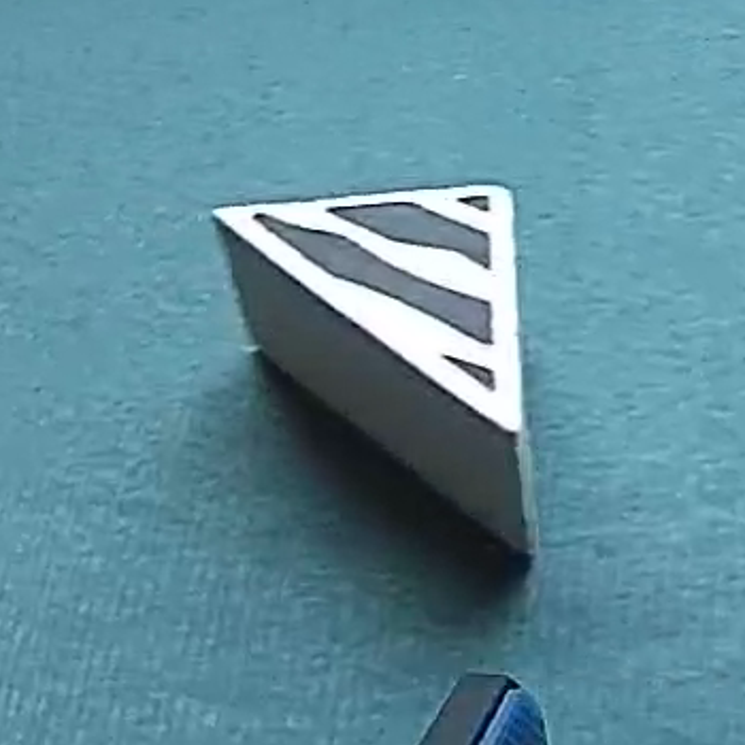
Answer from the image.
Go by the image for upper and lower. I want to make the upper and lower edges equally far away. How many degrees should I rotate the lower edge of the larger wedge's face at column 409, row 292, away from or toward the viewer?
Turn it away from the viewer by 42 degrees
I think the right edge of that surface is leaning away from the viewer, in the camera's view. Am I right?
No
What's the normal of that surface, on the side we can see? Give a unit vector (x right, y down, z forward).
(-0.16, -0.62, -0.77)
